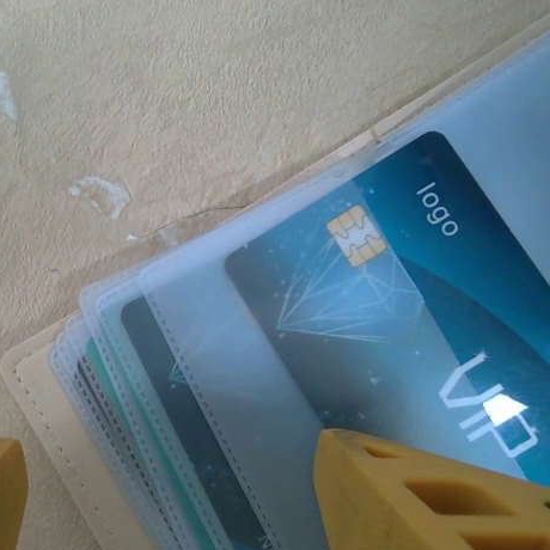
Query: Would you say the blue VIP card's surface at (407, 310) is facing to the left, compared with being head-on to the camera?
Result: Nope
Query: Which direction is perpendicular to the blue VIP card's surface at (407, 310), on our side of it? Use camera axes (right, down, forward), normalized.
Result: [0.14, -0.08, -0.99]
